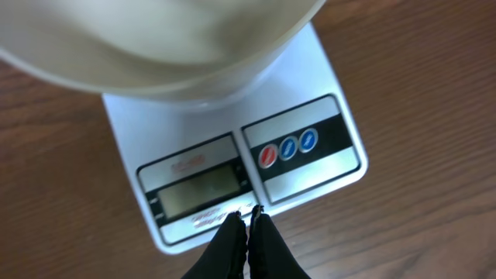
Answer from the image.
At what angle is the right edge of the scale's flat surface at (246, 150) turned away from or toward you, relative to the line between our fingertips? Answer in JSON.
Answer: {"direction": "away", "degrees": 3}
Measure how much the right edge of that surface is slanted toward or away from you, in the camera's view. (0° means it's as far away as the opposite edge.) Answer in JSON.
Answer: {"direction": "away", "degrees": 2}
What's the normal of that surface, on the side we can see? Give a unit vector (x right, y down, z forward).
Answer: (0.04, -0.03, -1.00)
